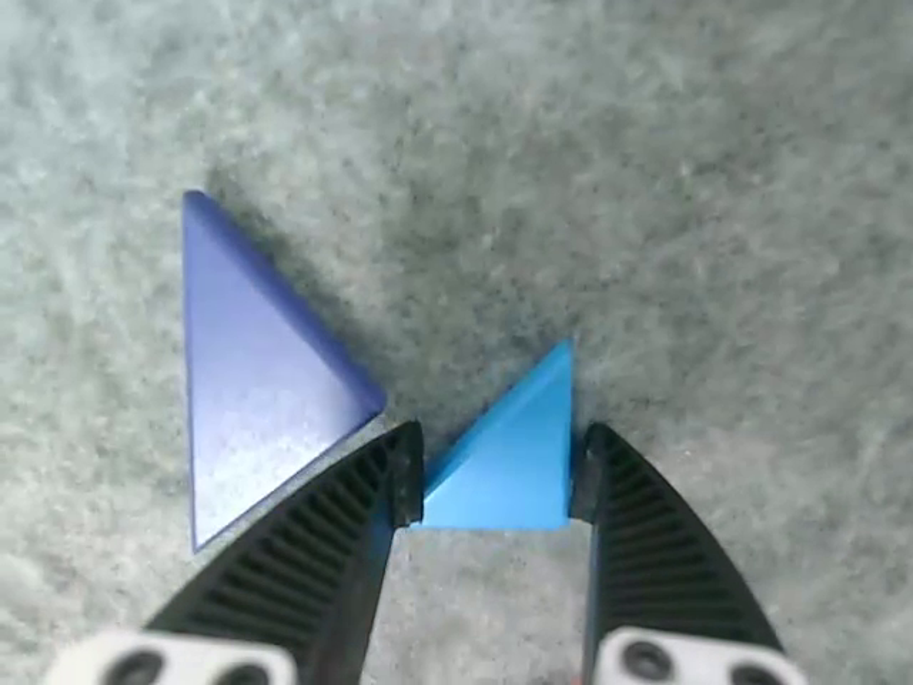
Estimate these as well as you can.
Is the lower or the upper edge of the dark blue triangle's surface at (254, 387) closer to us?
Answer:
Upper
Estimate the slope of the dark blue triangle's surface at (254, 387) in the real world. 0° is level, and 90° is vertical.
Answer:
1 deg
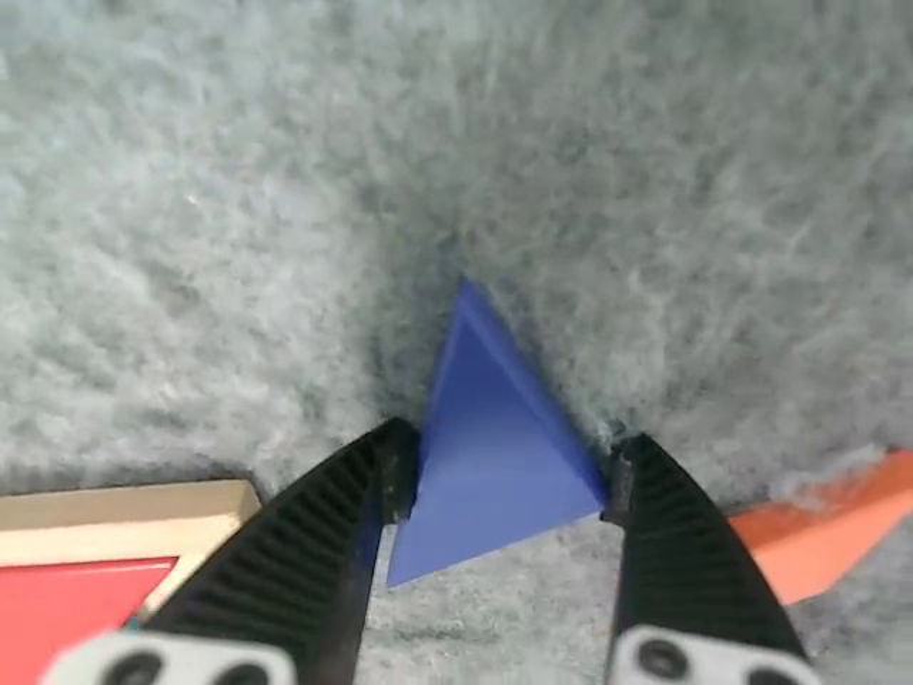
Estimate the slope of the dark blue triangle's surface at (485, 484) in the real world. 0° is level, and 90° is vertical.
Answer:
5 deg
